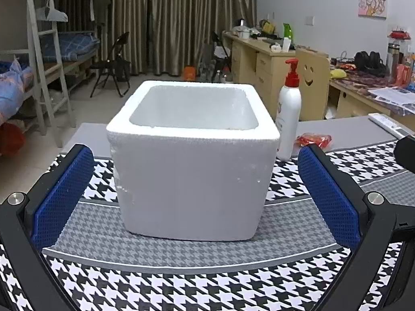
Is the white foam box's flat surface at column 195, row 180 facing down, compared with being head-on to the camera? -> Yes.
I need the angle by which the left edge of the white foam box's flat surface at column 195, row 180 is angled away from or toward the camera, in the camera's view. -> 4° away.
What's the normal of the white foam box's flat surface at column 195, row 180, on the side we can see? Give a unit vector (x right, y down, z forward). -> x=-0.01, y=0.54, z=-0.84
